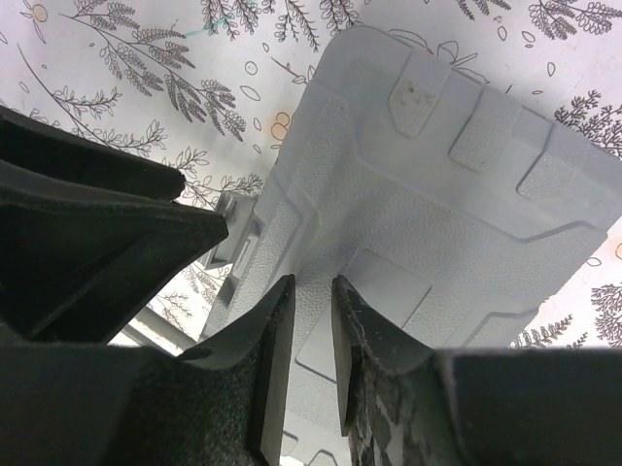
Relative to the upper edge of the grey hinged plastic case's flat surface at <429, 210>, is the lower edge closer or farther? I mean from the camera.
farther
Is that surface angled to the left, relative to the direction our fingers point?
yes
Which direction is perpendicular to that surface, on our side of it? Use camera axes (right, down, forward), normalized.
x=-0.18, y=0.37, z=-0.91
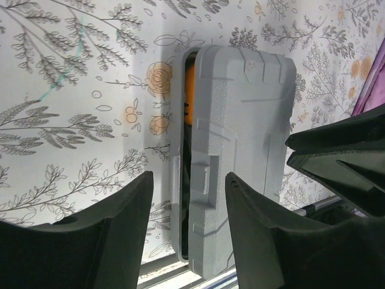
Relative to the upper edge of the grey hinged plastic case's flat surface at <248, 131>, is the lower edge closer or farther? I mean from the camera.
farther
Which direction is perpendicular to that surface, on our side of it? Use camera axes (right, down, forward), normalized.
x=0.65, y=0.22, z=-0.72
